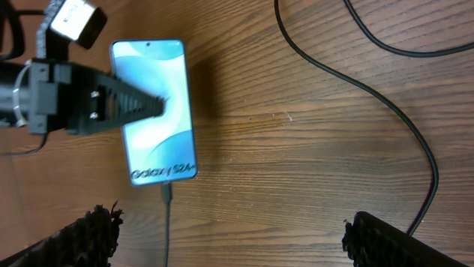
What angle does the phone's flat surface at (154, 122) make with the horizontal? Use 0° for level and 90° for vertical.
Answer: 40 degrees
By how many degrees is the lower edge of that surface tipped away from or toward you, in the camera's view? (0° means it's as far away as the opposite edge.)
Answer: away by 5 degrees
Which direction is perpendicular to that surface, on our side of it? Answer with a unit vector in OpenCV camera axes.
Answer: [0.20, 0.12, -0.97]
